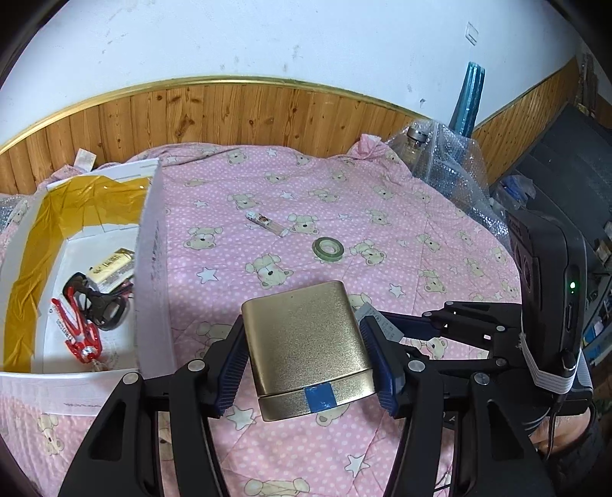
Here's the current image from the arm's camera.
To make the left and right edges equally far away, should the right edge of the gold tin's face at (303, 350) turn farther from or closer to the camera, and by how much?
turn it 4° farther from the camera
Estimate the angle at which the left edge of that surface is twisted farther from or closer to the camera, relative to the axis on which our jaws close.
4° farther
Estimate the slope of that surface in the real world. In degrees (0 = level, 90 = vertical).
20°
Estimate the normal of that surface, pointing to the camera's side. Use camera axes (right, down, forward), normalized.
(-0.06, -0.54, -0.84)
